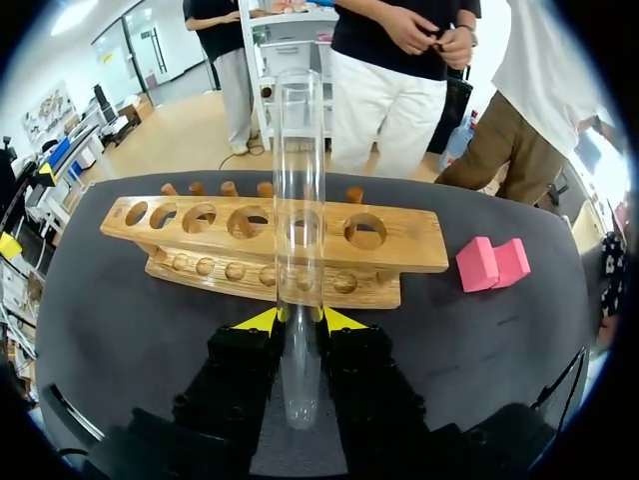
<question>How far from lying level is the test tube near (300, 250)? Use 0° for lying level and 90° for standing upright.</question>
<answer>34°</answer>
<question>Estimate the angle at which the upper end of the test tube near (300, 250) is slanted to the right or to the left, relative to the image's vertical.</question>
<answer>0°</answer>
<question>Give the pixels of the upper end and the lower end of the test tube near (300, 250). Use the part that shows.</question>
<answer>(301, 70) and (302, 429)</answer>
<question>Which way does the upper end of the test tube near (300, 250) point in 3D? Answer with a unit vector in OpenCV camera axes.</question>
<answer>x=0.00, y=-1.00, z=-0.06</answer>
